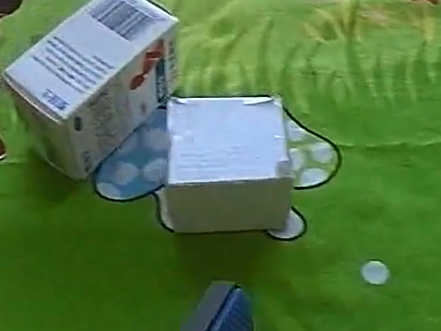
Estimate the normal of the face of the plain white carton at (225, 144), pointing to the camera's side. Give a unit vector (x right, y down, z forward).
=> [-0.04, -0.60, -0.80]
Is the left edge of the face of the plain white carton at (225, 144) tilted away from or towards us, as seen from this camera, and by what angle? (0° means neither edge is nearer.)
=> 2° away
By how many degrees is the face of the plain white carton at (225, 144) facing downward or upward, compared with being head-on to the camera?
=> 39° up
